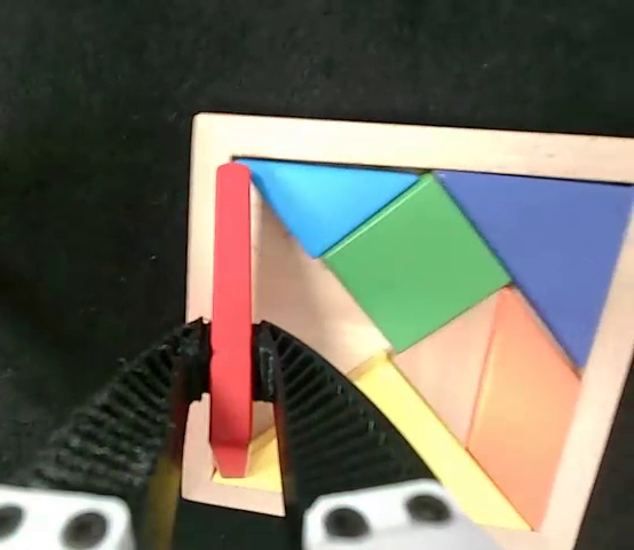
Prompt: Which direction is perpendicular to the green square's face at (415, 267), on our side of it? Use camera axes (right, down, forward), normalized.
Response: x=-0.07, y=0.25, z=-0.97

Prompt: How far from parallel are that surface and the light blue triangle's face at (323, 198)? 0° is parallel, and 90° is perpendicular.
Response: 2 degrees

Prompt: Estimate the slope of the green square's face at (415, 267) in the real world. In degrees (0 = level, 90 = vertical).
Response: 1 degree

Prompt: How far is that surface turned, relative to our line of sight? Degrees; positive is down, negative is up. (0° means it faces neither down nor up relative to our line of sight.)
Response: 14

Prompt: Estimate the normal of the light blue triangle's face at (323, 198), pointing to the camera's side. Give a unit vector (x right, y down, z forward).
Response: x=-0.05, y=0.25, z=-0.97

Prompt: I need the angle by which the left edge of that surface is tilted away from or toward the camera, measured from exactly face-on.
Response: 2 degrees away

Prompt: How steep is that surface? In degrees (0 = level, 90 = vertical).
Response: 2 degrees

